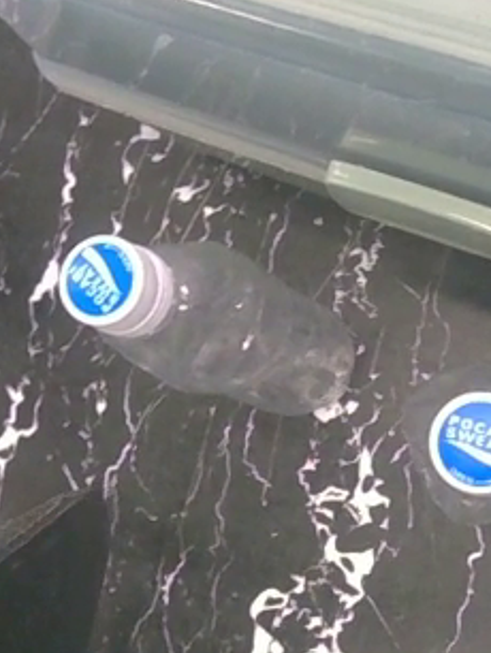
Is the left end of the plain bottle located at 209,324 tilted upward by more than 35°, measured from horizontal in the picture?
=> No.
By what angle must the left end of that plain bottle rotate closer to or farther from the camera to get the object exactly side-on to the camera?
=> Turn it farther from the camera by 57°.
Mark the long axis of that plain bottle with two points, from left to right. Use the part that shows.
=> 63,263 and 348,383
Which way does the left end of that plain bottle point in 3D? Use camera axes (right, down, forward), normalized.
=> [-0.50, -0.22, -0.84]
